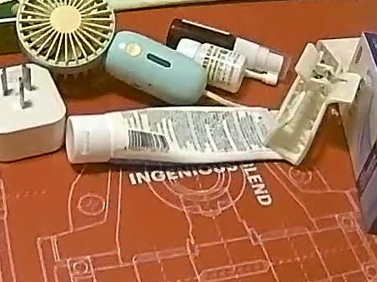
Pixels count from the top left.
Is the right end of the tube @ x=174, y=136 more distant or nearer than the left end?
more distant

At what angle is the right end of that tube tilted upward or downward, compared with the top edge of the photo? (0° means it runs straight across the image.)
1 deg up

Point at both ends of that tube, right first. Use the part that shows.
x=282, y=135 and x=65, y=139

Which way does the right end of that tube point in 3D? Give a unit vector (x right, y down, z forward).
(0.89, -0.02, 0.45)

